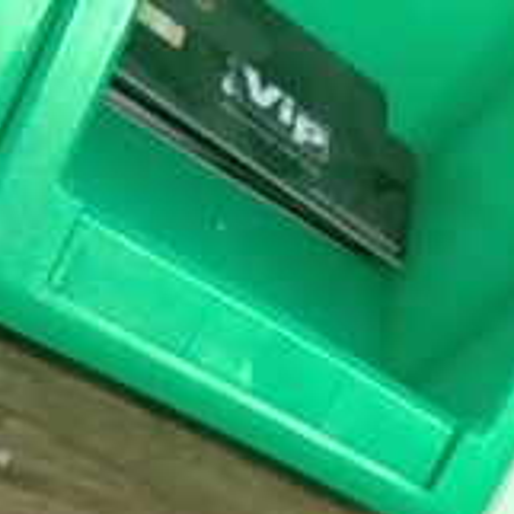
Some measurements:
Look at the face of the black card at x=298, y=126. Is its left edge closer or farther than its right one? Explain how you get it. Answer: Normal (right, down, forward): [0.53, -0.59, -0.61]
Result: closer
